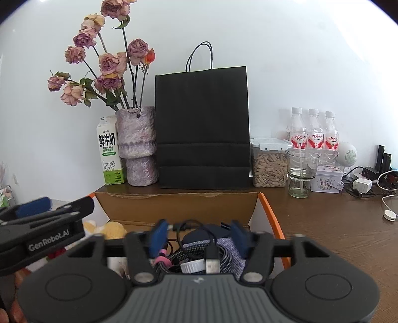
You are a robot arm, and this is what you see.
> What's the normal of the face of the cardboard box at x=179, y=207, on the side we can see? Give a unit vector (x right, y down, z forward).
[-0.11, 0.27, -0.96]
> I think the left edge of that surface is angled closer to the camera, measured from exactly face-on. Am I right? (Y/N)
N
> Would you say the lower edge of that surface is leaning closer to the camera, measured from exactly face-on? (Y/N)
N
